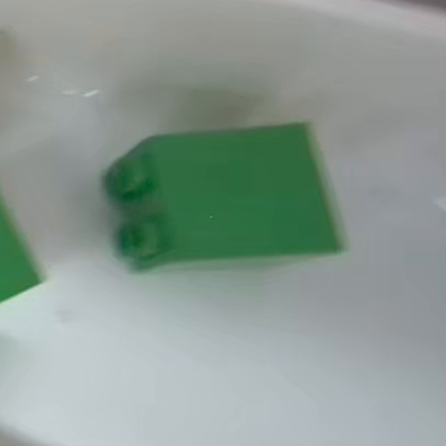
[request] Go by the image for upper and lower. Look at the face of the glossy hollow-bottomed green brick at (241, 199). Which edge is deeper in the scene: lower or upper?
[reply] the upper edge
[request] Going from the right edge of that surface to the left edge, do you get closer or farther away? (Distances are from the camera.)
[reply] closer
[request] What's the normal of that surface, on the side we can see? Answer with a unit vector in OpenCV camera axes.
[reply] x=0.37, y=-0.13, z=-0.92
